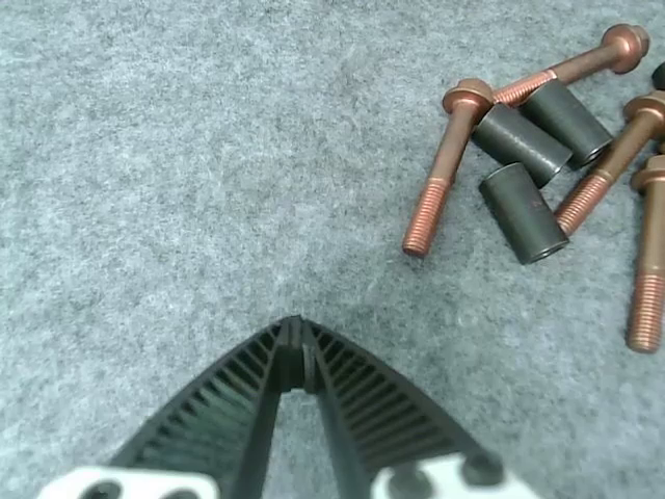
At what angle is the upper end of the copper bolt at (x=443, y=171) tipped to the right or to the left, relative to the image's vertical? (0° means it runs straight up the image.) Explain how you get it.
Ends: upper (x=476, y=79); lower (x=413, y=256)
Result: 20 degrees right

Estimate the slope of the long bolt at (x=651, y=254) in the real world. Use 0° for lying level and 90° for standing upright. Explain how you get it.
Ends: upper (x=656, y=155); lower (x=645, y=353)
Axis, lower to upper (right, down, forward): (0.25, -0.92, 0.30)
Up: (0.05, -0.35, -0.94)
Result: 3 degrees

